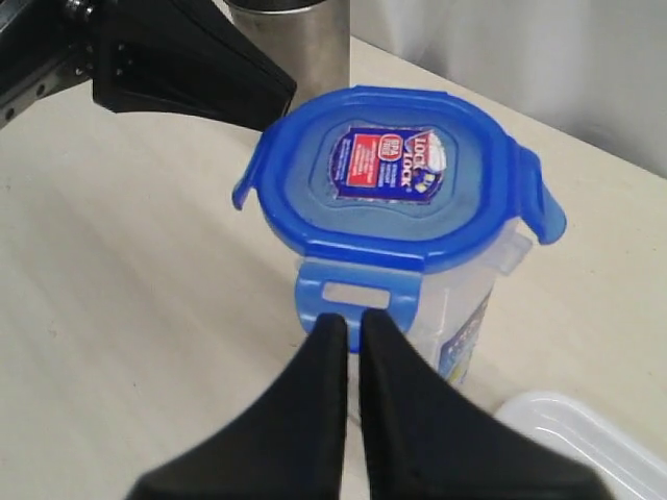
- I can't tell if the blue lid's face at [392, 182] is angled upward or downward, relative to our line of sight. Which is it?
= up
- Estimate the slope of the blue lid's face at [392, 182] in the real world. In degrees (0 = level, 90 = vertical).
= 1°
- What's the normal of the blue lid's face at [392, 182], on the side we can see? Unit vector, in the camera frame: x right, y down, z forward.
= x=-0.07, y=-0.64, z=-0.77
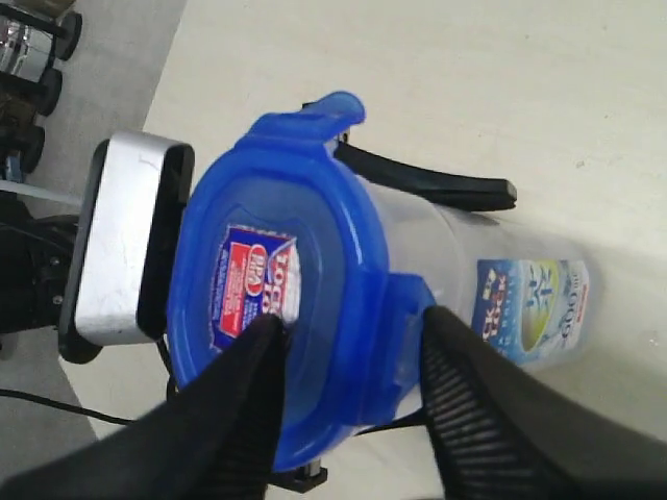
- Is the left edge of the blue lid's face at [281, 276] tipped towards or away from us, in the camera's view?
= away
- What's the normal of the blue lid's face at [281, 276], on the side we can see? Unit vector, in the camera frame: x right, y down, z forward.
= x=-0.68, y=-0.06, z=-0.73
